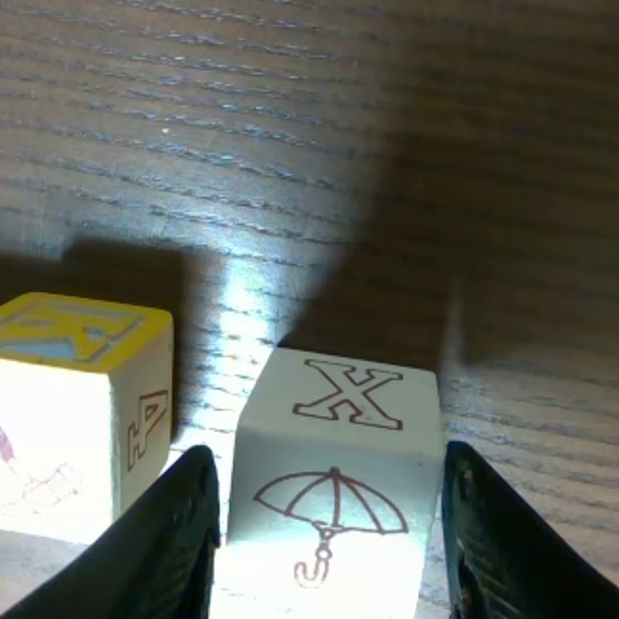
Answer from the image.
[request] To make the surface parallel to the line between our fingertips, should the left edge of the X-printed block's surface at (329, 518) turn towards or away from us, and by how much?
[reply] turn it towards us by 2°
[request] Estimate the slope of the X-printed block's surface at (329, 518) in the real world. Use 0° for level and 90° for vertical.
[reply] 8°
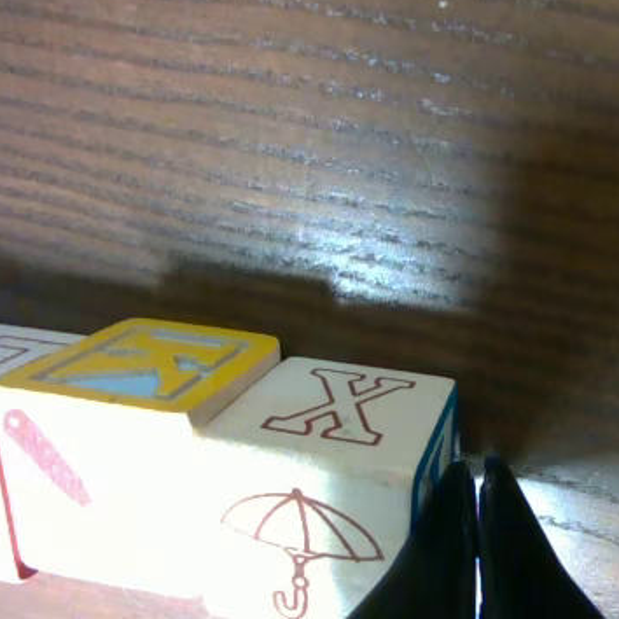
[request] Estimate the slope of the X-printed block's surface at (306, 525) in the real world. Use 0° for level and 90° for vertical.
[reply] 1°
